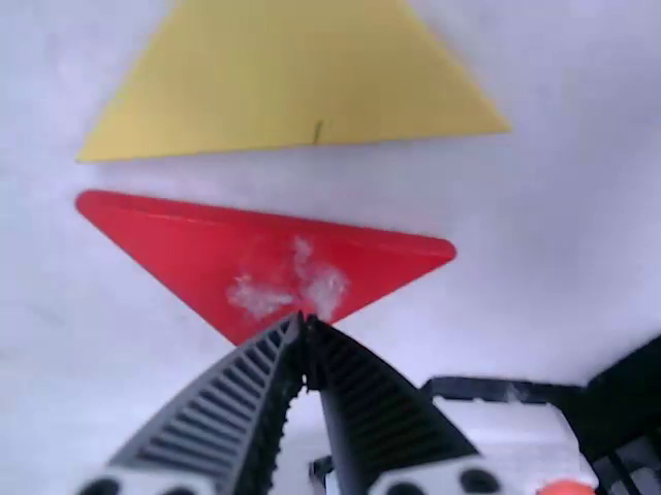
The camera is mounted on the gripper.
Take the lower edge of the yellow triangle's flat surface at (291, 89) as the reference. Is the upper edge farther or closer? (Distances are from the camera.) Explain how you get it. Normal (right, down, forward): x=0.06, y=0.60, z=-0.80
Result: Closer.
